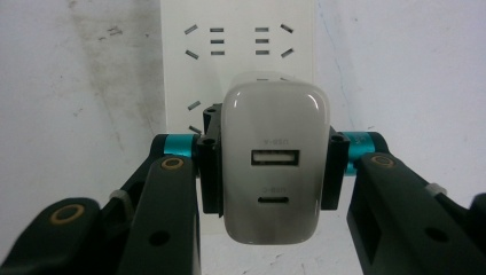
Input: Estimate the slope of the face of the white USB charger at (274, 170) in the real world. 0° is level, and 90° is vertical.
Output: 12°
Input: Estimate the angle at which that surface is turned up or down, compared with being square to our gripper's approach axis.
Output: up by 2°
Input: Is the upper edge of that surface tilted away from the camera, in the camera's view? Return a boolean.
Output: false
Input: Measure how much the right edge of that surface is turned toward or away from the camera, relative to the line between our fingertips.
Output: toward the camera by 2°
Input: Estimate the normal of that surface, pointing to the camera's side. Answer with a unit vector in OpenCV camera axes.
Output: x=-0.02, y=0.28, z=-0.96
